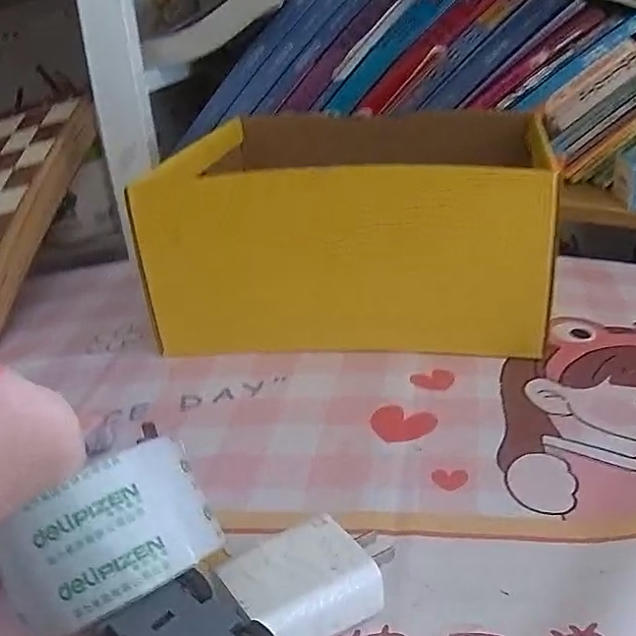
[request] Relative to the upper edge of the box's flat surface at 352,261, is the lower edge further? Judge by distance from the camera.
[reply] Yes
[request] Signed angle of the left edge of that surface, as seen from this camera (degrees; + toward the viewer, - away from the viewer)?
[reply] -10
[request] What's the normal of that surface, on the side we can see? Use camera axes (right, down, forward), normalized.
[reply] (-0.19, 0.47, -0.86)
